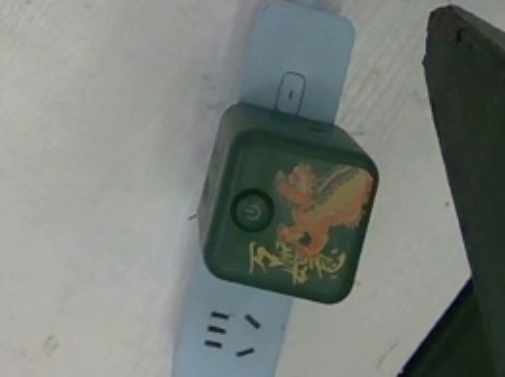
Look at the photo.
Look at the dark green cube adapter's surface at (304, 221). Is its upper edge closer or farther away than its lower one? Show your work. Normal (right, down, forward): [0.09, 0.28, -0.96]
Result: closer
